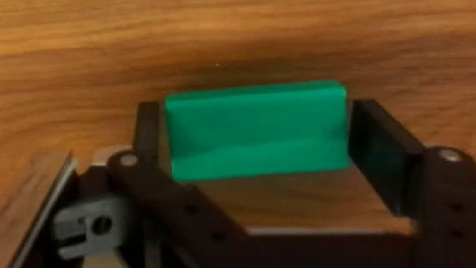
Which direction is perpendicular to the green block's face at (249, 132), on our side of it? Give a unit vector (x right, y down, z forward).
(0.10, 0.24, -0.97)

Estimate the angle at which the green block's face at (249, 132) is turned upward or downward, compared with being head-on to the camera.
downward by 14°

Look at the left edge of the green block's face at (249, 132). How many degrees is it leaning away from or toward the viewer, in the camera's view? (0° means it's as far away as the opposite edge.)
toward the viewer by 7°

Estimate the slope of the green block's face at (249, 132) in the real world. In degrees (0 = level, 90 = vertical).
12°

